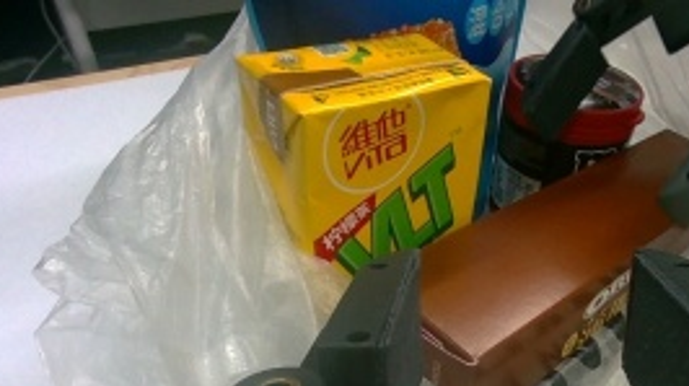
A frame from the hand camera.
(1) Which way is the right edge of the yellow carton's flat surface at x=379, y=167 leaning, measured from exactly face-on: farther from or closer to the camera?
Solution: farther
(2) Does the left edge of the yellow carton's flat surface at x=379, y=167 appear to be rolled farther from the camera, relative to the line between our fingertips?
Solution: no
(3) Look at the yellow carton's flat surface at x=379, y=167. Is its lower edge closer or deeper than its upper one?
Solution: deeper
